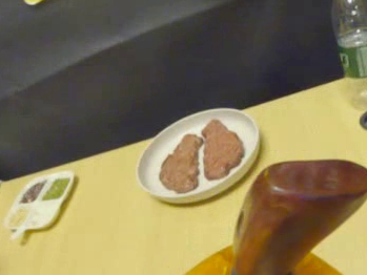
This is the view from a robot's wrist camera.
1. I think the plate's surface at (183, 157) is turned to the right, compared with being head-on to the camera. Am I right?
Nope
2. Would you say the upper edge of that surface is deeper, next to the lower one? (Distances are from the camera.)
Yep
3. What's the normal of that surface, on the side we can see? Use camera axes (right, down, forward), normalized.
(-0.46, -0.71, -0.52)
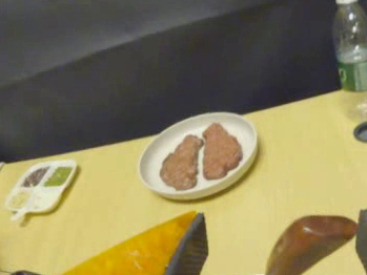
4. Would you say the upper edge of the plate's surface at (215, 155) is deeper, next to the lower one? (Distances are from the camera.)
Yep
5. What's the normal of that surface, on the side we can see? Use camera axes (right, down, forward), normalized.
(-0.41, -0.74, -0.53)
